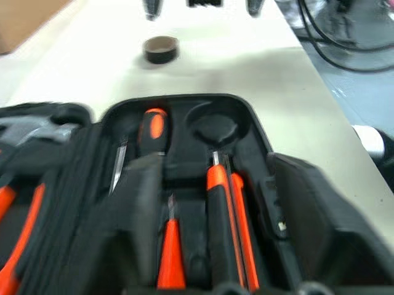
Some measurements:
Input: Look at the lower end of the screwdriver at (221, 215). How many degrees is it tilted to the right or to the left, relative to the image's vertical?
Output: To the right by 7 deg.
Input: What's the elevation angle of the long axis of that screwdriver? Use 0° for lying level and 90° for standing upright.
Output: 1 deg.
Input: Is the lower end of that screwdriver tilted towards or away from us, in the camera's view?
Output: Towards us.
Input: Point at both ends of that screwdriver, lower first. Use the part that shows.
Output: (230, 288) and (213, 151)
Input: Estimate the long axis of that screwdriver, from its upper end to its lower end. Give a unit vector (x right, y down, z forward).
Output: x=0.05, y=0.75, z=-0.66
